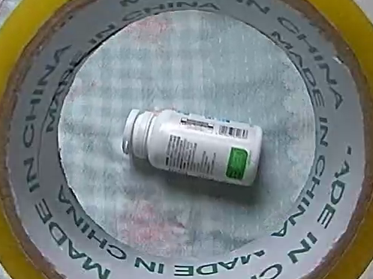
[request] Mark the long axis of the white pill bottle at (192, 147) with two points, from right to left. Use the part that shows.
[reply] (260, 159) and (123, 132)
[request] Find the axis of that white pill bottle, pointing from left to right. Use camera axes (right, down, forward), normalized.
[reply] [0.96, 0.20, -0.17]
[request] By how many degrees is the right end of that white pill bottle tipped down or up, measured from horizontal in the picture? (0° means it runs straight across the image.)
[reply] 11° down
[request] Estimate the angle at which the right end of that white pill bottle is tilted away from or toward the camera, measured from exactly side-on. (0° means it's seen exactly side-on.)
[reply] 9° toward
